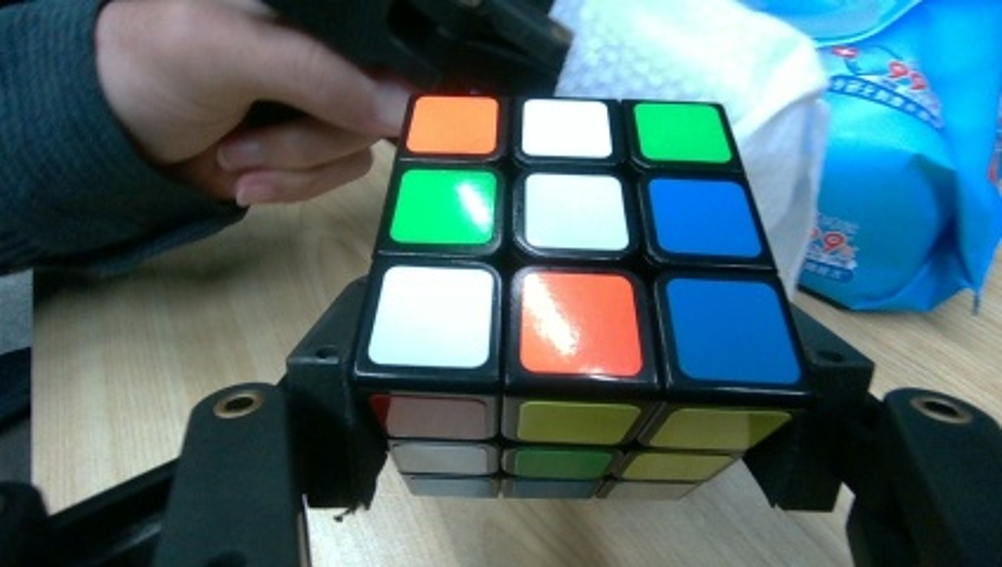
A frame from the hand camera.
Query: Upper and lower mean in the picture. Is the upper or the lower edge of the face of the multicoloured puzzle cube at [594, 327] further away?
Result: upper
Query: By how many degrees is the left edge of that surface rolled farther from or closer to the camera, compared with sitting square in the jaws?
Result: 0 degrees
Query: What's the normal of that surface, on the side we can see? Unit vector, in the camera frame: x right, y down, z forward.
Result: (0.01, -0.56, -0.83)
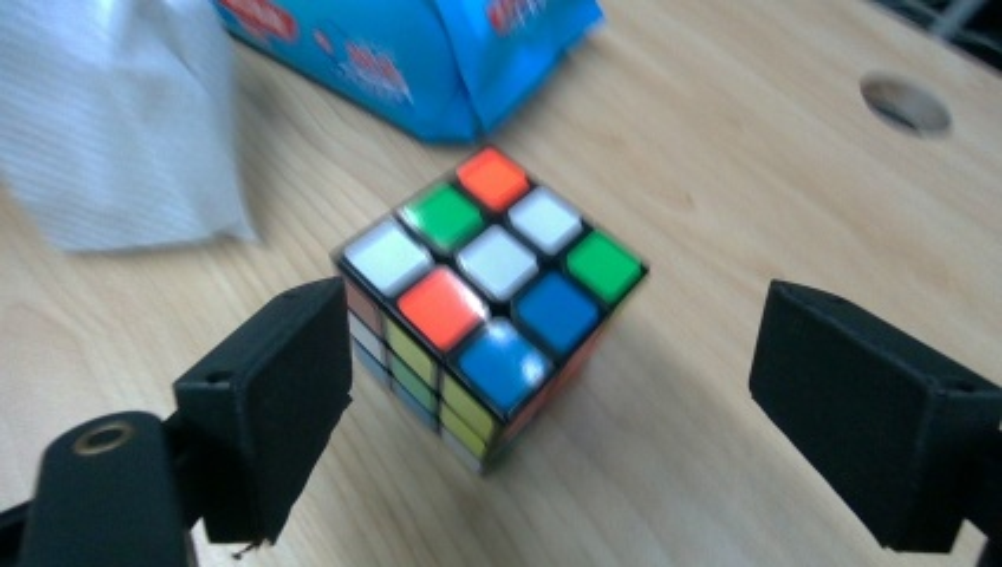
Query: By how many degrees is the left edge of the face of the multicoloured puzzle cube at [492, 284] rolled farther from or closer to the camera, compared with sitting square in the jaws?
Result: closer by 7 degrees
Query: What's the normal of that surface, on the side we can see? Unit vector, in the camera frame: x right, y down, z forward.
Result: (0.13, -0.51, -0.85)
